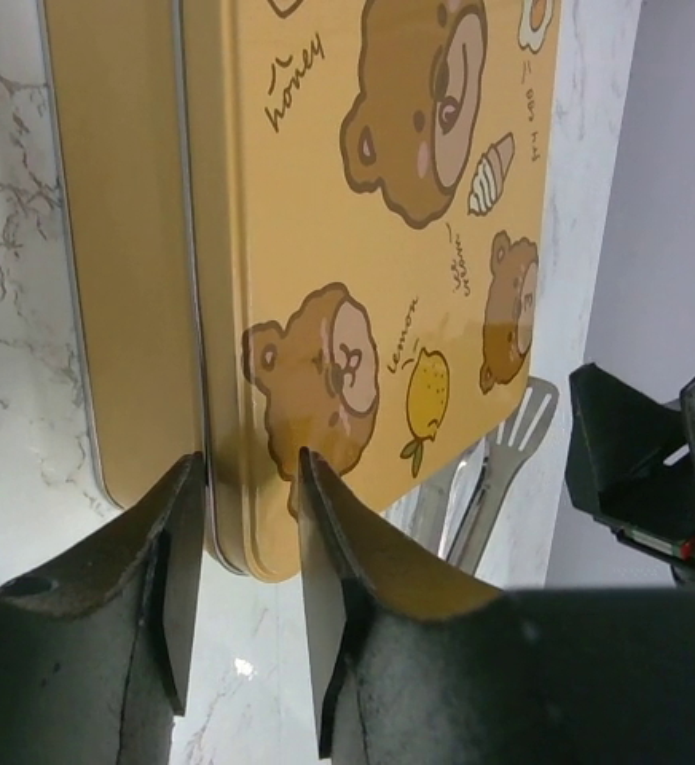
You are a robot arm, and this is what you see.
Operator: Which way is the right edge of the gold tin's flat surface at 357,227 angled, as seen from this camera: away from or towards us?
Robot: away from us
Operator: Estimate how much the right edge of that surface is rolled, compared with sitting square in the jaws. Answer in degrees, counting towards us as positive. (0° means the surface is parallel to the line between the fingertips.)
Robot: -48
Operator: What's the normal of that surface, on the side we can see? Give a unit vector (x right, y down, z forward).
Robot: [0.83, 0.20, -0.52]
